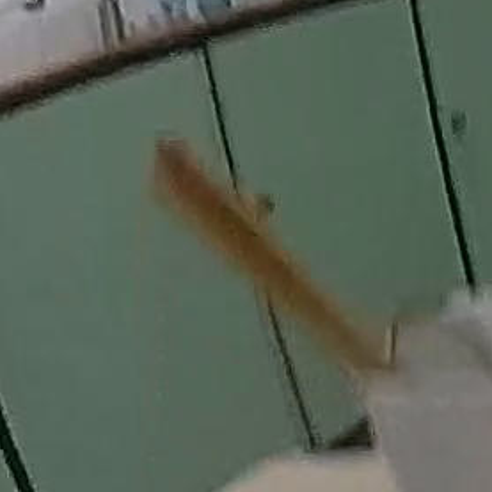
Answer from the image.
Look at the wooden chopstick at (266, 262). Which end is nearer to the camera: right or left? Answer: Left
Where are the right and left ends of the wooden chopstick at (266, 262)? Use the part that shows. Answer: (383, 375) and (153, 147)
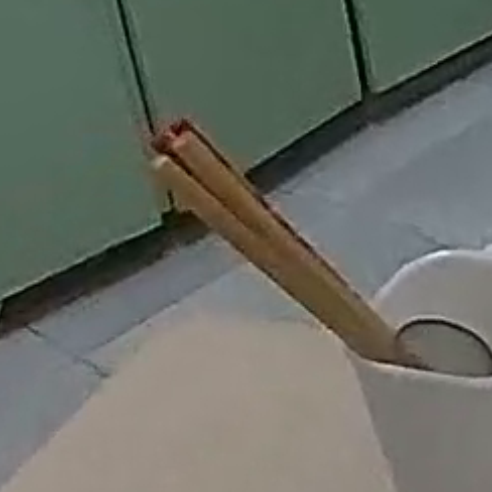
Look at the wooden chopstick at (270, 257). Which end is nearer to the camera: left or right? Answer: Left
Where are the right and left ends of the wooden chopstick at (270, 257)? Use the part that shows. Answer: (392, 358) and (150, 155)
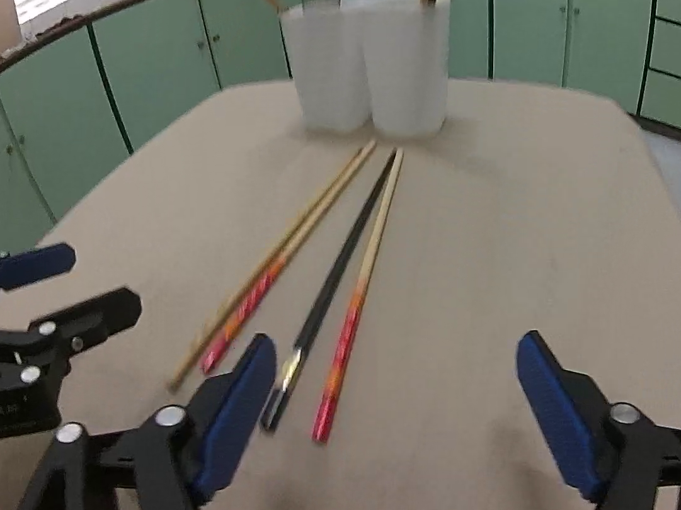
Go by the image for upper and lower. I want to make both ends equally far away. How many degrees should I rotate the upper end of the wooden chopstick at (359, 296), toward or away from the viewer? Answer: Turn it toward the viewer by 48 degrees
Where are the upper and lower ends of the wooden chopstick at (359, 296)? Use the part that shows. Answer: (402, 149) and (318, 442)
